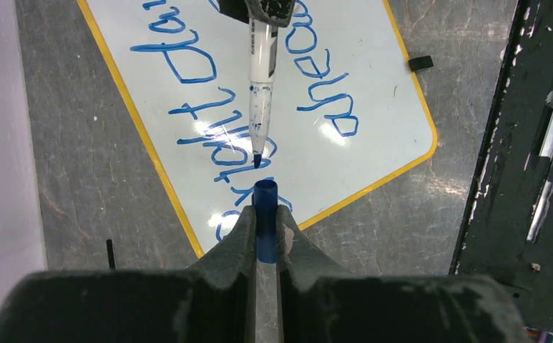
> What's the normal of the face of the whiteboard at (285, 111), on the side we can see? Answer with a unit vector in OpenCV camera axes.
[0.35, -0.05, -0.93]
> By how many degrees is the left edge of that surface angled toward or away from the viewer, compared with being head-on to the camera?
toward by 23°
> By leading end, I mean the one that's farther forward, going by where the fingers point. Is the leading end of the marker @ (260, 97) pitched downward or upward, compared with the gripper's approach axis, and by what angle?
up by 68°
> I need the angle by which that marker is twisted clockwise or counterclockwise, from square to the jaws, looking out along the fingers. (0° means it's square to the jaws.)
CW by 5°
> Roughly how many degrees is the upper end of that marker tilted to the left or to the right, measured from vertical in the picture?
right by 3°
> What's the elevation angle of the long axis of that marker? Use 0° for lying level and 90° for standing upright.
13°
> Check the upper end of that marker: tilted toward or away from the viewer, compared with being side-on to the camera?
toward
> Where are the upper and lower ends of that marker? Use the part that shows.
(265, 19) and (256, 168)
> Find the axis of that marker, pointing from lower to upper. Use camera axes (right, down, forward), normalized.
[0.08, -0.88, -0.47]
